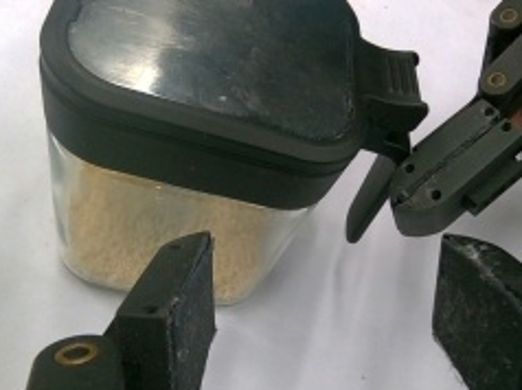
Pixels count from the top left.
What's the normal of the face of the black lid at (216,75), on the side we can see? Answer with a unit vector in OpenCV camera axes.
(0.30, -0.55, -0.78)
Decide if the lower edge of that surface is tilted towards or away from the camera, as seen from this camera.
towards the camera
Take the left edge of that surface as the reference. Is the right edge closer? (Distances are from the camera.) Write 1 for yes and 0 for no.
0
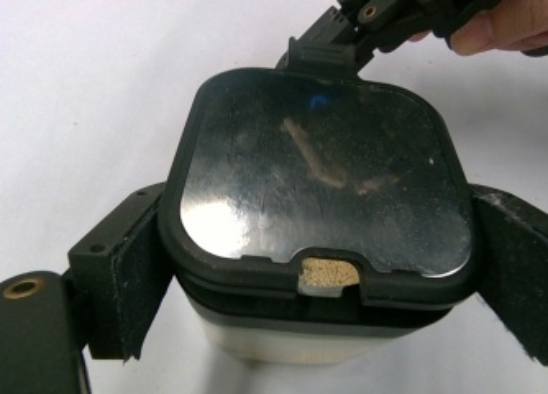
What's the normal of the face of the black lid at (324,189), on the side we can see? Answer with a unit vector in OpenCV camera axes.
(0.08, -0.51, -0.86)
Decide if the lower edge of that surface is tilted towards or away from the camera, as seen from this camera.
towards the camera
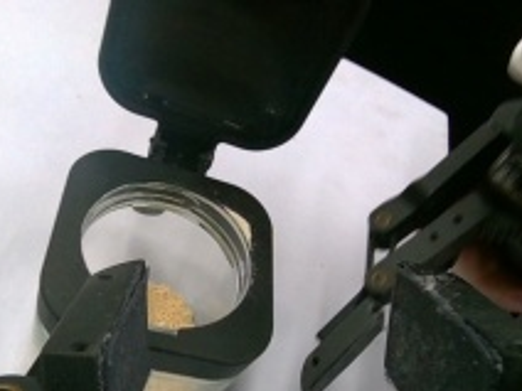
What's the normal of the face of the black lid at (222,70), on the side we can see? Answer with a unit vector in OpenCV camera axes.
(0.03, 0.63, -0.77)
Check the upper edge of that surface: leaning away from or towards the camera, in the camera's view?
towards the camera
